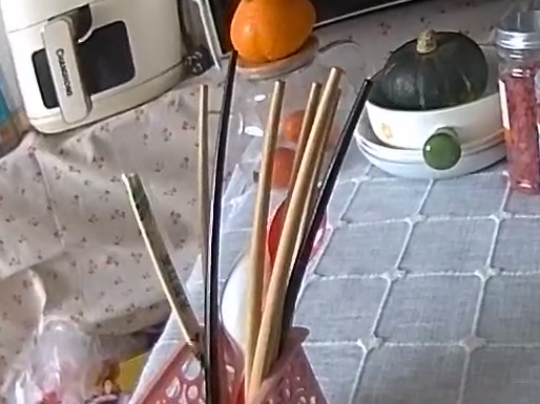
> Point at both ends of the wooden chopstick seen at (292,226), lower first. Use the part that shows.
(259,388) and (337,68)
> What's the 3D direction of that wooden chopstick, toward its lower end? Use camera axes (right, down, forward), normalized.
[-0.23, 0.97, 0.11]
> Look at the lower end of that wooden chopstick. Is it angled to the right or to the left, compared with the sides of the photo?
to the left
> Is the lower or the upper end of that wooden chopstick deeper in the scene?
the lower end
